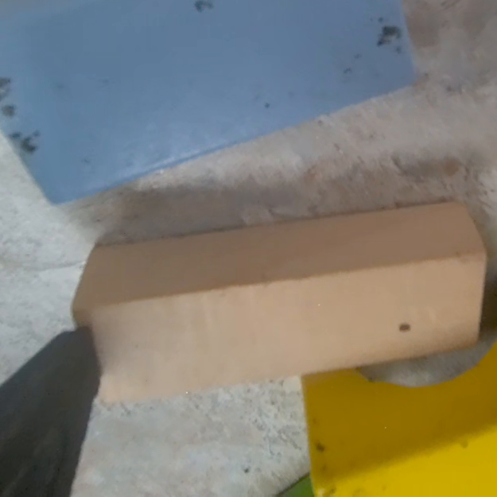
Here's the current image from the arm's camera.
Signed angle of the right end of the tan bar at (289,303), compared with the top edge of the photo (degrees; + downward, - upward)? -9
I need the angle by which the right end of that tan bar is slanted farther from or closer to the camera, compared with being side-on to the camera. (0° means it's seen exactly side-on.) 0 degrees
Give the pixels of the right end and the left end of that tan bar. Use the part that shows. (490,271) and (70,338)
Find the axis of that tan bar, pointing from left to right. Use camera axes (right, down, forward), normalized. [0.99, -0.11, -0.06]
